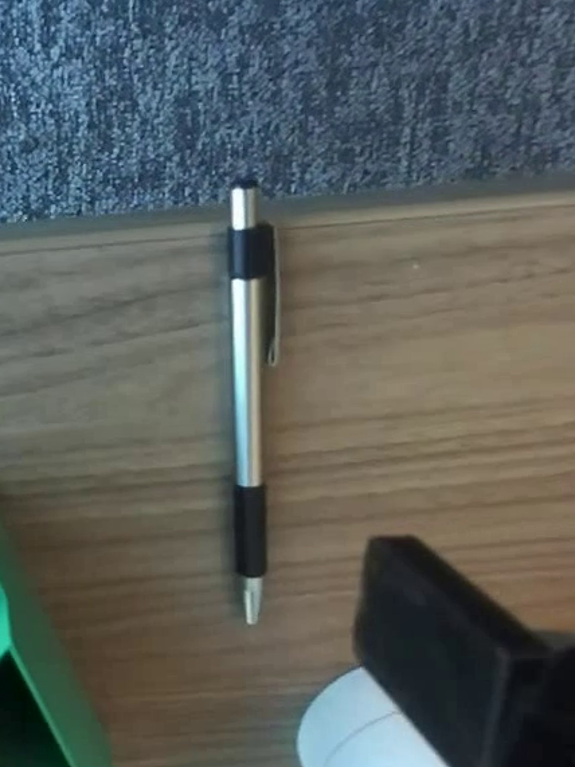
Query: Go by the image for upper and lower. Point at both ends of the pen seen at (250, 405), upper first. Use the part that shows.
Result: (253, 179) and (247, 623)
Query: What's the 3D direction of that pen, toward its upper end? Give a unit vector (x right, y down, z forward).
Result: [0.01, -0.93, -0.36]
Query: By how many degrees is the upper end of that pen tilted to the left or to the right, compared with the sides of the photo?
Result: right by 1 degree
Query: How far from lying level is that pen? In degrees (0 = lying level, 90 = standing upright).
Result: 1 degree
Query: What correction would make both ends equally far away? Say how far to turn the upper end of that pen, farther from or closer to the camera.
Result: turn it farther from the camera by 23 degrees
